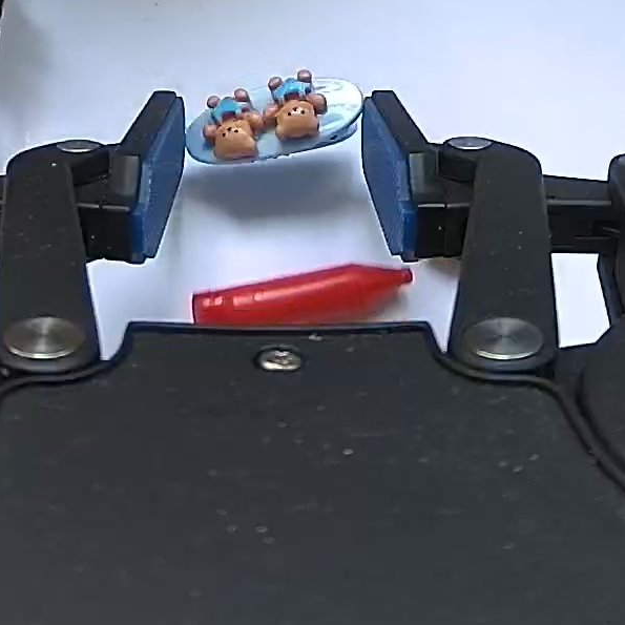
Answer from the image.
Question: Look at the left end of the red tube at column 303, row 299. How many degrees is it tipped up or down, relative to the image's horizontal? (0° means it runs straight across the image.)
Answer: down by 8 deg

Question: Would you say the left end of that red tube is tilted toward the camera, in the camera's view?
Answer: yes

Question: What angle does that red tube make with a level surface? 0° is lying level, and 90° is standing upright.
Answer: 3 deg

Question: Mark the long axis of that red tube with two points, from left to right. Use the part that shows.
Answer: column 192, row 312 and column 413, row 281

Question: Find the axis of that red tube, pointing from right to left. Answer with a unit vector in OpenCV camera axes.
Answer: [-0.96, 0.15, -0.24]

